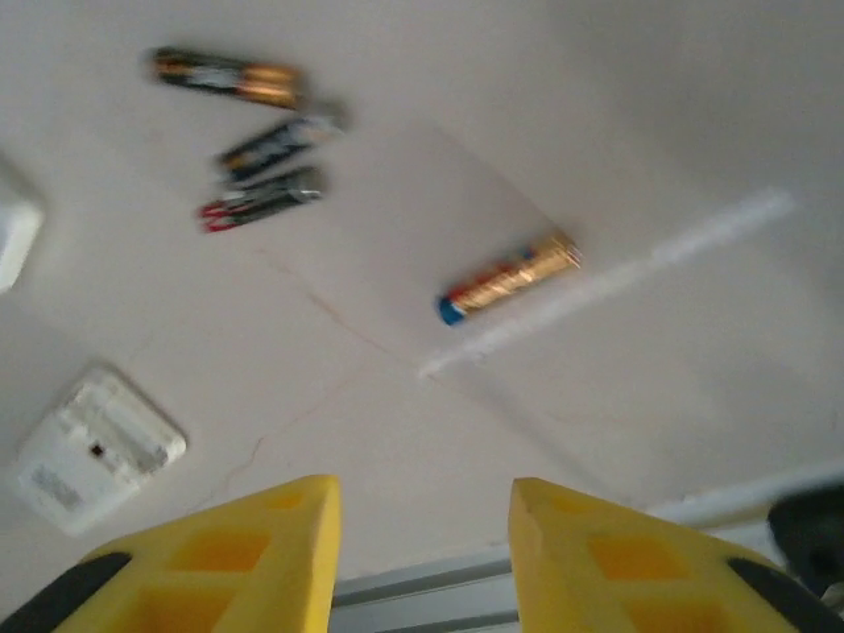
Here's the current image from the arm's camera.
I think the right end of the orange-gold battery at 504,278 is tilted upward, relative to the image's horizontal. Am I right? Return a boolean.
true

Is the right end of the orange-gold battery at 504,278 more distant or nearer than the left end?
nearer

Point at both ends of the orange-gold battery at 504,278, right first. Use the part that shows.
573,242 and 439,312

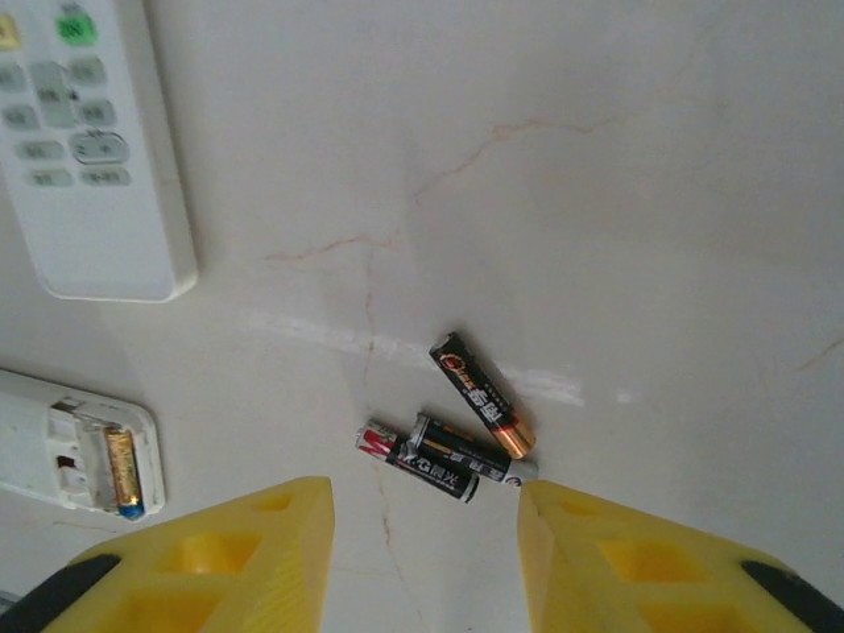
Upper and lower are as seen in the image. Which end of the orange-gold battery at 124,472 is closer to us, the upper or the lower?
upper

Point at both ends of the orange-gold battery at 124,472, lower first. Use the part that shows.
133,520 and 115,426

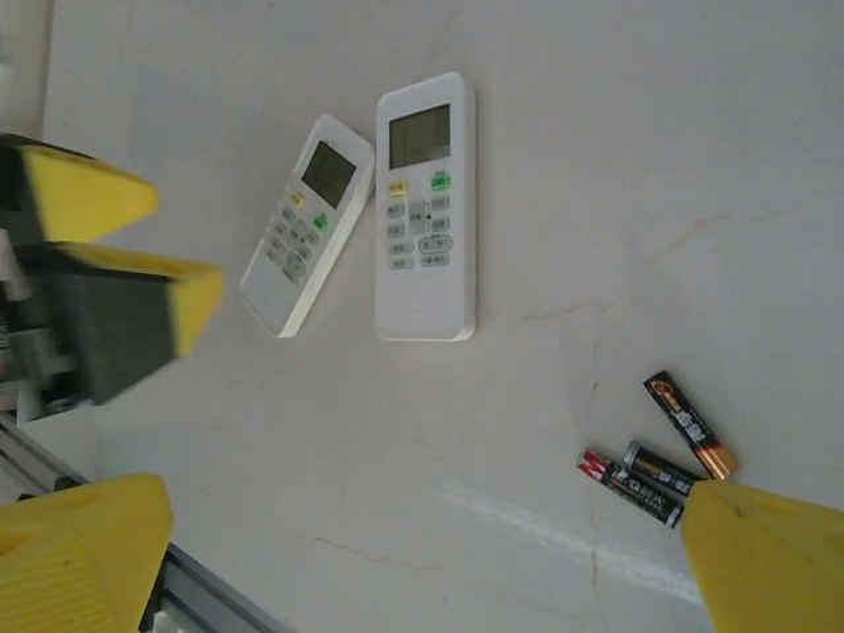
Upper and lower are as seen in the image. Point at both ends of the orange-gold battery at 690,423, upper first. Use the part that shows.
654,375 and 729,476

